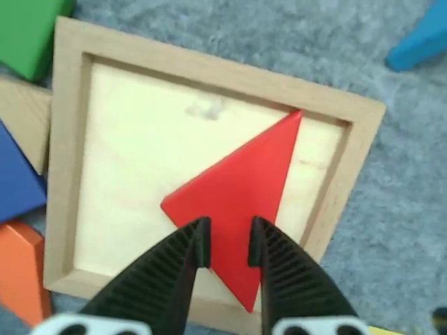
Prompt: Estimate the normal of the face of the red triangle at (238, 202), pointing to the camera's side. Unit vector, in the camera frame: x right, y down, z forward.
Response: (-0.08, 0.33, -0.94)

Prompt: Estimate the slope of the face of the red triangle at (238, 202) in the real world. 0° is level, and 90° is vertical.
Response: 1 degree

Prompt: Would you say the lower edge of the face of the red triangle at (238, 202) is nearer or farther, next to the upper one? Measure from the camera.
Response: farther

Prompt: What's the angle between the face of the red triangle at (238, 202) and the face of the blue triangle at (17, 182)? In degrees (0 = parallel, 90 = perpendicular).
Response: 16 degrees

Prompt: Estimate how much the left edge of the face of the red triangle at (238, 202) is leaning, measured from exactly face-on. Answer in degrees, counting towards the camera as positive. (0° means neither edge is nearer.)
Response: -2

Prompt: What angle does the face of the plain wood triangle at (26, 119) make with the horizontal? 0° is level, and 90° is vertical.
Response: 1 degree

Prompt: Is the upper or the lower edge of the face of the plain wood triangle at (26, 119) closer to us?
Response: the upper edge

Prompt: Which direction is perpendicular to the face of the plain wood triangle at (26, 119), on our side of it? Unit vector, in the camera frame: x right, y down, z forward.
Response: (-0.05, 0.33, -0.94)

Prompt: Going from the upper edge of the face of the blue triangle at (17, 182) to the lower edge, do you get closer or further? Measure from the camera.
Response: further

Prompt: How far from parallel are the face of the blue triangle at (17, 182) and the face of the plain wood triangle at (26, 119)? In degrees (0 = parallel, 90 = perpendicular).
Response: 14 degrees

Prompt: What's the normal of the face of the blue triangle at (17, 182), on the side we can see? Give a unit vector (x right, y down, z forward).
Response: (0.15, 0.20, -0.97)

